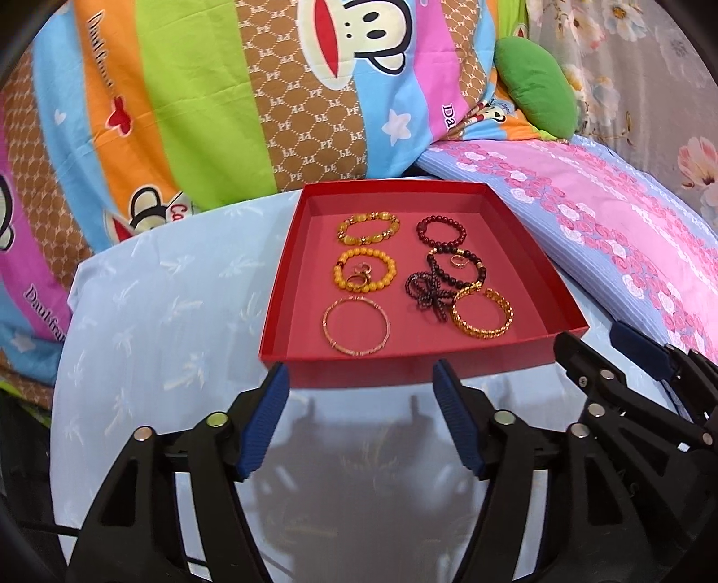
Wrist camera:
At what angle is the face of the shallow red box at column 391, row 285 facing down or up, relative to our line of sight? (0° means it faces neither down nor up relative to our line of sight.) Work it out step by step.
Normal (right, down, forward): x=-0.04, y=-0.67, z=-0.74
Result: 43° up
